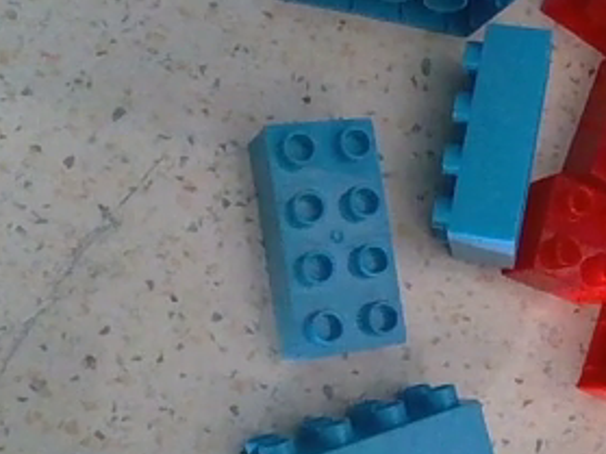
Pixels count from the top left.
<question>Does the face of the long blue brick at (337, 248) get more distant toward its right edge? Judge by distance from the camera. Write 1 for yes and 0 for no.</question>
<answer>1</answer>
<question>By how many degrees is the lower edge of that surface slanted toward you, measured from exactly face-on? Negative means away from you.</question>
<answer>7</answer>
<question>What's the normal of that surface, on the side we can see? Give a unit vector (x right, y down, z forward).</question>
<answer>[0.26, -0.13, -0.96]</answer>
